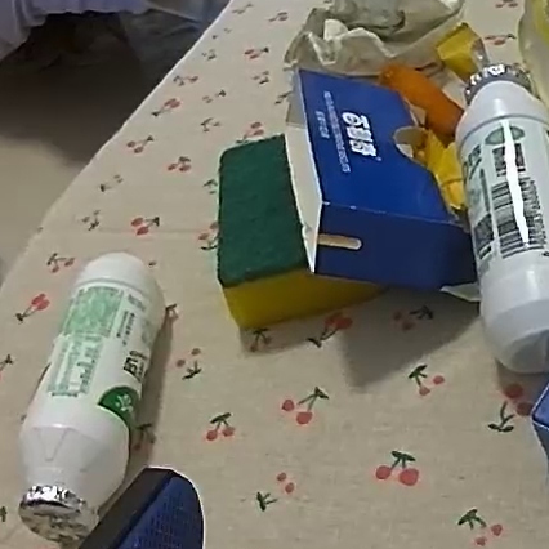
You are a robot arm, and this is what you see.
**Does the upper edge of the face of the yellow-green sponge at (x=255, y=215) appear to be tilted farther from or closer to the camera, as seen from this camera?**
Farther.

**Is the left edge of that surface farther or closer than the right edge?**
Farther.

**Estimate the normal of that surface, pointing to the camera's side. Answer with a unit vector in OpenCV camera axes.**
[-0.34, -0.69, -0.64]

